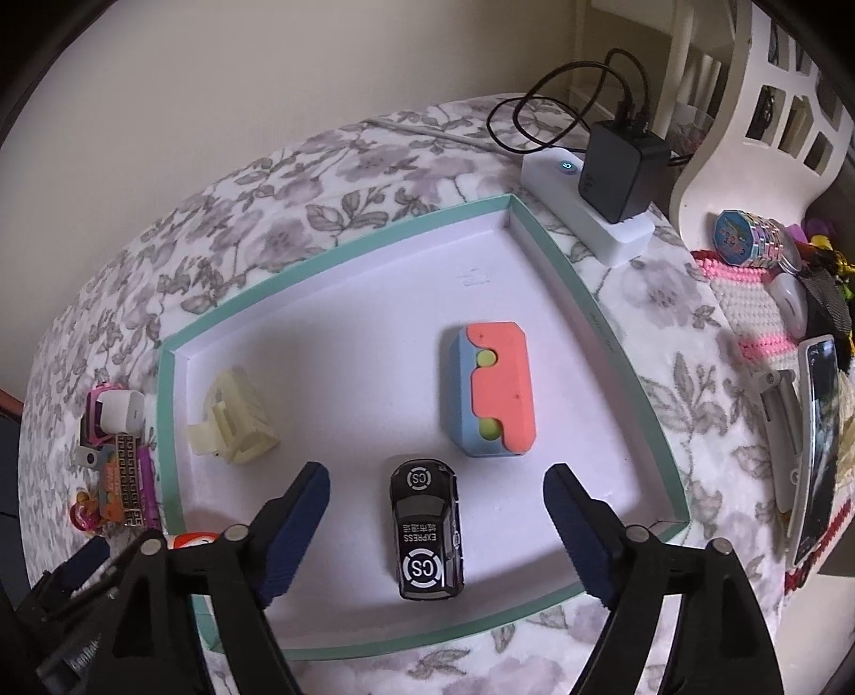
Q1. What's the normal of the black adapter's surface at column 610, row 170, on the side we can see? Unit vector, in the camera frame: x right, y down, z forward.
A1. [-0.86, 0.51, -0.09]

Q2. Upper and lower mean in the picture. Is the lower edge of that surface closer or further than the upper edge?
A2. Further.

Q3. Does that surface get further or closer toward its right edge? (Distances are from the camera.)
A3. Closer.

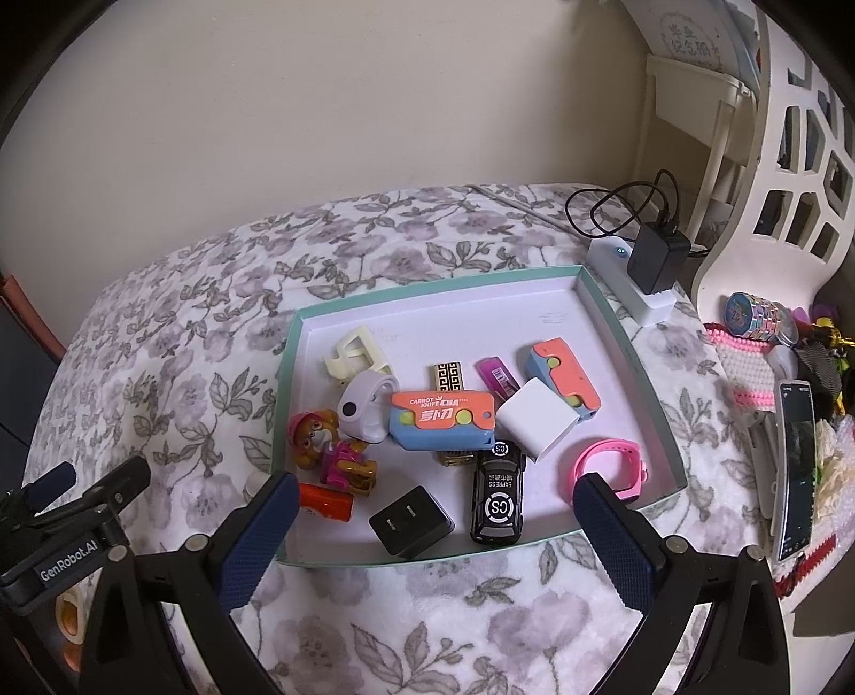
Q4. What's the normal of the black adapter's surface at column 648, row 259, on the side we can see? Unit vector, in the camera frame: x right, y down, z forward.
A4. [-0.95, 0.30, -0.08]

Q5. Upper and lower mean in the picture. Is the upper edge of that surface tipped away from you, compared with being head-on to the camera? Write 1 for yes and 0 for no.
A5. 0

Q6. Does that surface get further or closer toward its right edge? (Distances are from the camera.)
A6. Closer.

